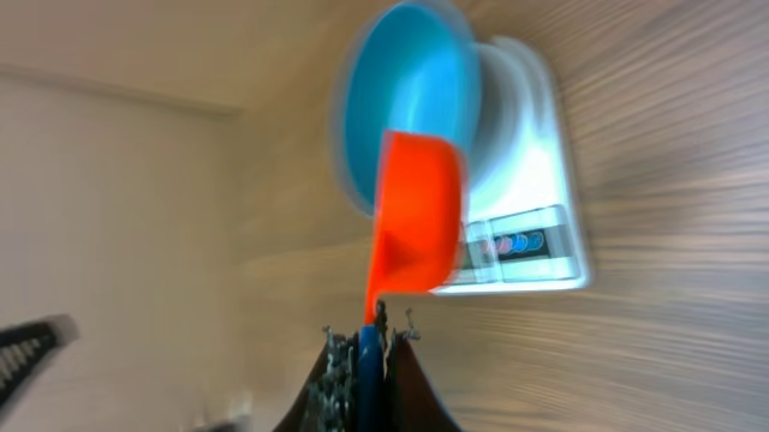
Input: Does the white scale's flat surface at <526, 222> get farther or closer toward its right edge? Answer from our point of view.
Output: Closer.
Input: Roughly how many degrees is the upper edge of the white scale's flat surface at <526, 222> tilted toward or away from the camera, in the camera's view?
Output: 8 deg toward the camera.
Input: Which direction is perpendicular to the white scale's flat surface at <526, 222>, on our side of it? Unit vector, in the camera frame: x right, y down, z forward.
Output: [-0.79, 0.10, -0.61]
